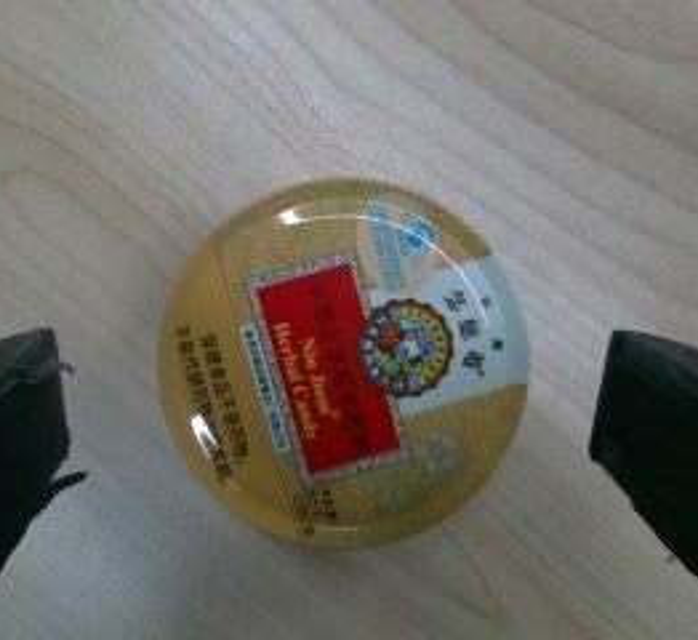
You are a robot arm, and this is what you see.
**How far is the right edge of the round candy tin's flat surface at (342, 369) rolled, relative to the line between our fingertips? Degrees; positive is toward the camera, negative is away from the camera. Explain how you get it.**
Normal (right, down, forward): (0.13, 0.07, -0.99)
Line between the fingertips: (0.99, 0.01, 0.12)
Result: -1

